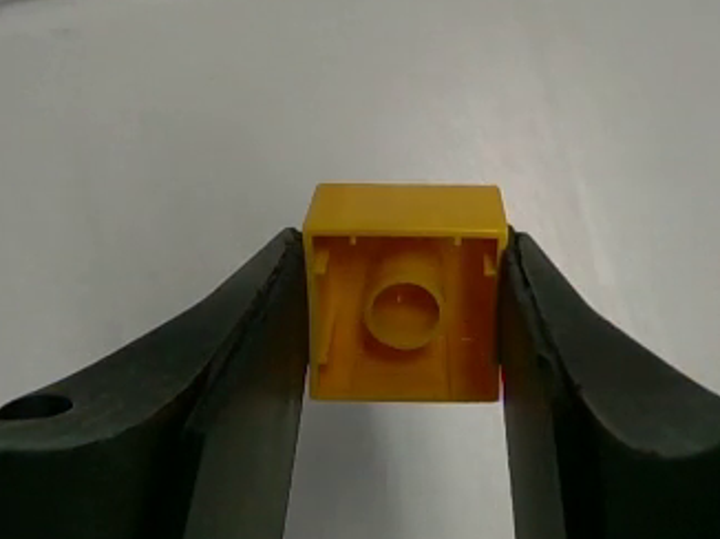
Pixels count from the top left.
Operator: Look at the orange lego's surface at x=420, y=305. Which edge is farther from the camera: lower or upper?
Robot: lower
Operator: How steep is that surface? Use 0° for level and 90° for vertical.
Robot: 23 deg
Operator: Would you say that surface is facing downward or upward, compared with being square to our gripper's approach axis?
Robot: up
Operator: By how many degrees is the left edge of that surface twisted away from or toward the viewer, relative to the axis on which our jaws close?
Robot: toward by 3 deg
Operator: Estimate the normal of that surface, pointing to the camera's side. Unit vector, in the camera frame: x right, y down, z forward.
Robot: x=-0.05, y=0.34, z=-0.94
